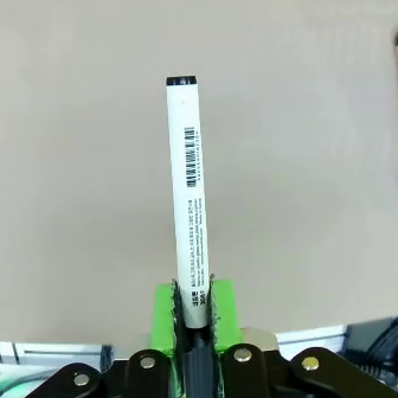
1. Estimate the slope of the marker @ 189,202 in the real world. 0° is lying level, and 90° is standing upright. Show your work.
Ends: upper 180,76; lower 196,327
Axis, lower to upper (right, down, forward): x=-0.05, y=-0.97, z=-0.24
Up: x=-0.01, y=0.21, z=-0.98
Result: 2°
